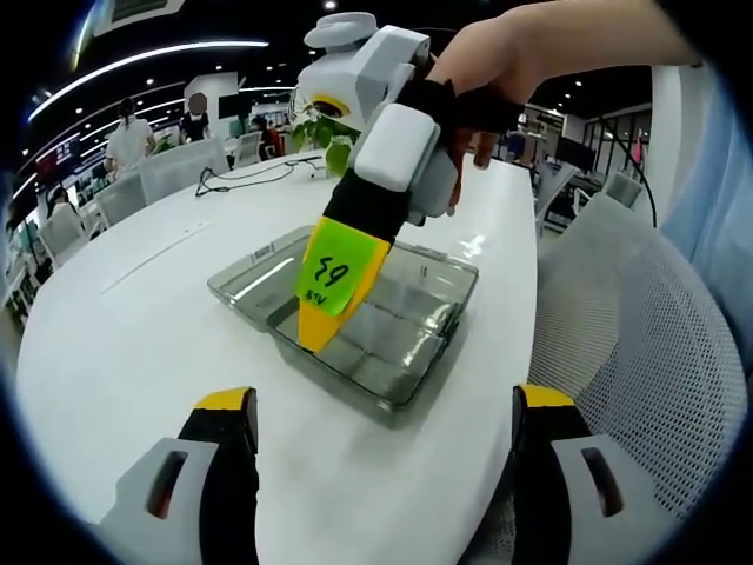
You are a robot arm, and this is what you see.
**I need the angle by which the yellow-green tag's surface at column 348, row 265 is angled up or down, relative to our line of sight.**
down by 11 degrees

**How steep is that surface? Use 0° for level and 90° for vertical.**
69 degrees

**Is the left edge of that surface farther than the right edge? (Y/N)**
Y

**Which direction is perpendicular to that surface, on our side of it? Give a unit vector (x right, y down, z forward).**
(-0.32, 0.24, -0.92)

